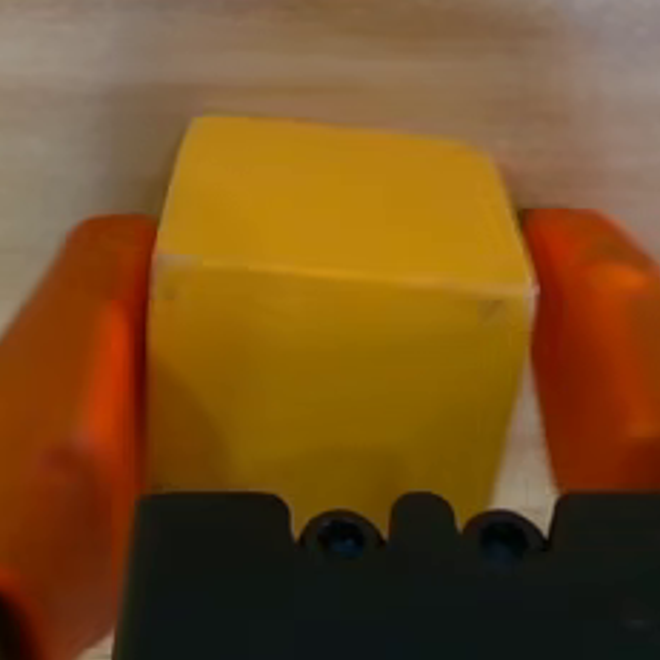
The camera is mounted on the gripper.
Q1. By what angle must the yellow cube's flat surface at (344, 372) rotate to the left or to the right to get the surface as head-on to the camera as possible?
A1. turn it to the left by 2°

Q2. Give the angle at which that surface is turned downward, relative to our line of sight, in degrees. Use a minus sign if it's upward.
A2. 34

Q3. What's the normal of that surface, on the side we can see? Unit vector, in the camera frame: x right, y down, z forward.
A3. (0.02, 0.53, -0.85)

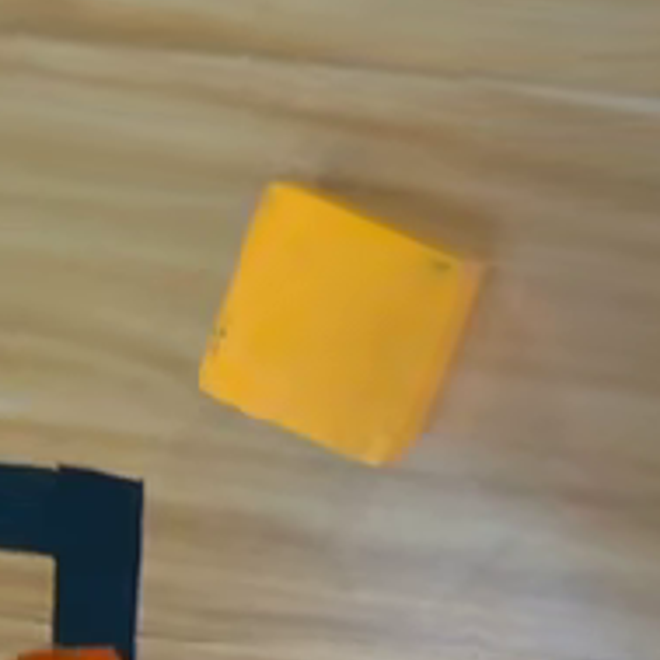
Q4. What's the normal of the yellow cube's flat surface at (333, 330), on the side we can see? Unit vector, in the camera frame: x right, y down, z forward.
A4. (-0.16, 0.03, -0.99)

